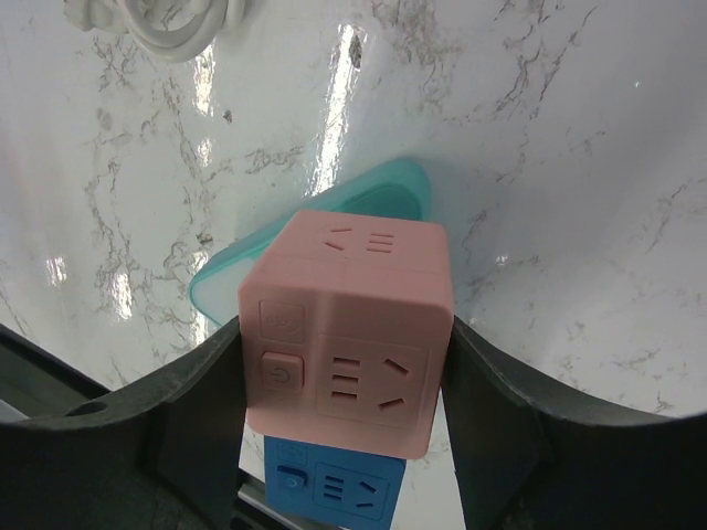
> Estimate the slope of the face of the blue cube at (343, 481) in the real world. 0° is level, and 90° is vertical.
15°
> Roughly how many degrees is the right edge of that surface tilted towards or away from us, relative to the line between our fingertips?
10° towards
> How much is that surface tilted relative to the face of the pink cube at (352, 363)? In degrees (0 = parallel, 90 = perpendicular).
3°
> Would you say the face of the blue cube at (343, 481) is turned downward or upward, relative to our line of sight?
down
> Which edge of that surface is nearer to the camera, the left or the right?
right
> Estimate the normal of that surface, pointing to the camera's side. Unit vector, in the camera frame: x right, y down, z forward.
[-0.16, 0.37, -0.91]
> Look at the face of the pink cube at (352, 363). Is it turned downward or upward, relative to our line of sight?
down
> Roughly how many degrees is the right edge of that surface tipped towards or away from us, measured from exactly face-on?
8° towards
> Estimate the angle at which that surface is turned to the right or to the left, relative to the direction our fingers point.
8° left
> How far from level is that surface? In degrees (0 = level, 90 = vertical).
18°
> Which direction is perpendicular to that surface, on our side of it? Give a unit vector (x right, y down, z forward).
[-0.11, 0.39, -0.92]
